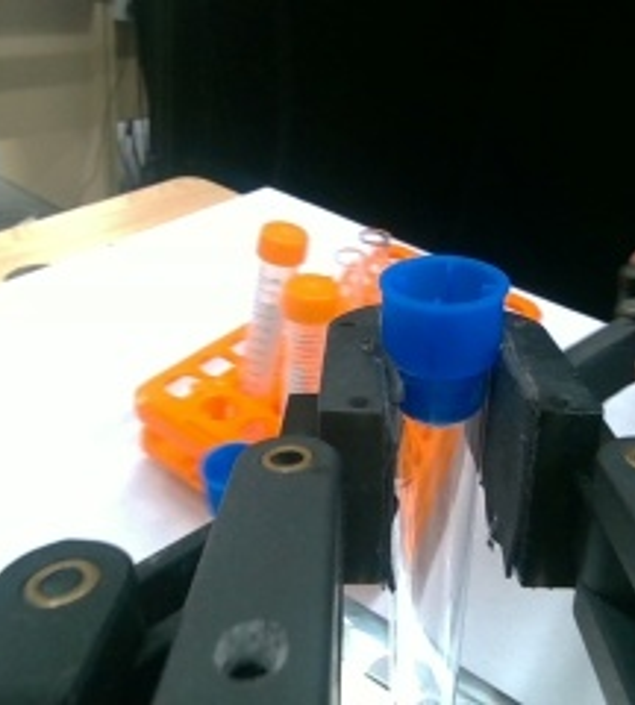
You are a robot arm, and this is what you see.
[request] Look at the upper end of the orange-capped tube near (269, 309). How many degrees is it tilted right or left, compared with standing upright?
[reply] 4° right
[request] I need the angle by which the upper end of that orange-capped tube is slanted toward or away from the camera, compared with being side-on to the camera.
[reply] 34° toward the camera
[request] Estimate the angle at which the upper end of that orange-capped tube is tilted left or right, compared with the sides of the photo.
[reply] 10° right
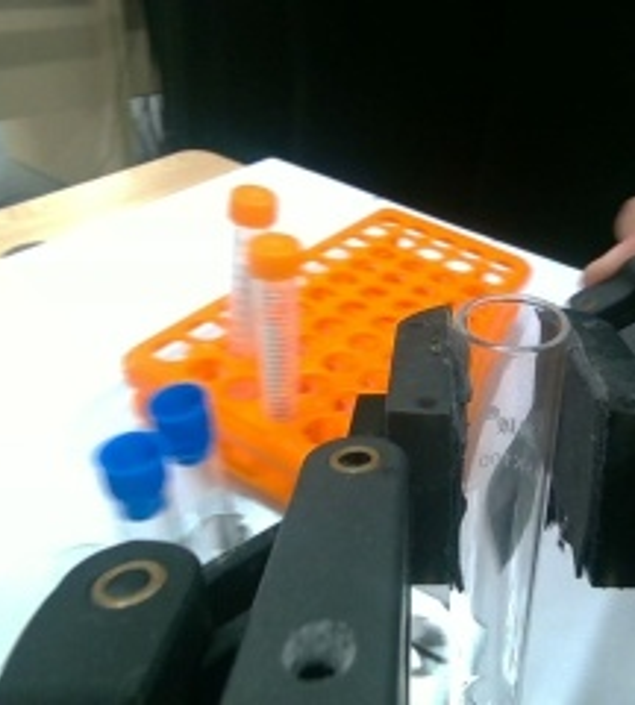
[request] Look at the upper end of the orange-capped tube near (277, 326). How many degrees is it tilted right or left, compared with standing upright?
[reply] 2° left
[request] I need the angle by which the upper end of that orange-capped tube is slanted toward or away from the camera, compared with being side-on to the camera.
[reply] 36° toward the camera
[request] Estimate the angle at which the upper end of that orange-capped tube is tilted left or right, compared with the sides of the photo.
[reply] 2° left
